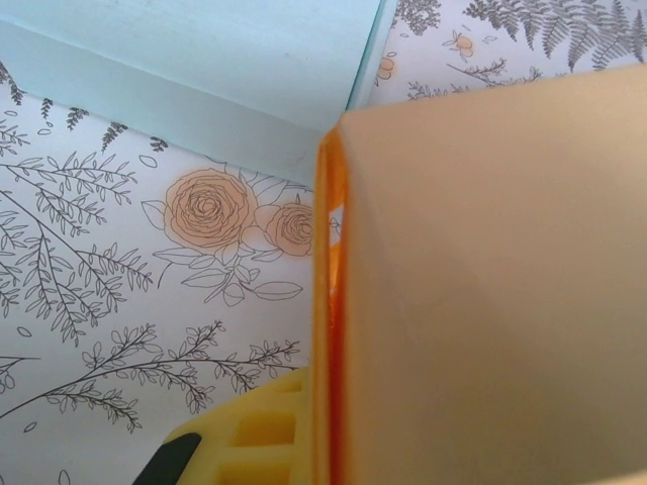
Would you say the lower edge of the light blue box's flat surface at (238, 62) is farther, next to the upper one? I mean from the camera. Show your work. Normal (right, down, forward): (0.19, -0.34, -0.92)
Result: no
